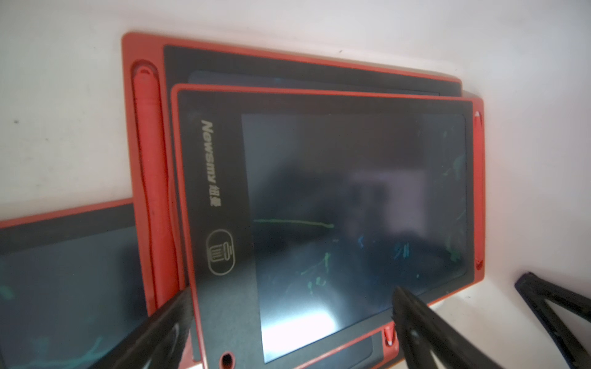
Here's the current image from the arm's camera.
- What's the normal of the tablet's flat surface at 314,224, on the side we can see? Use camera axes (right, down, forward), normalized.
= (0.38, 0.07, -0.92)
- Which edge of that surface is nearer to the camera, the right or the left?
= Left.
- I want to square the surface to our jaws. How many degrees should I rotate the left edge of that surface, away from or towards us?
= Turn it 22 degrees away from us.
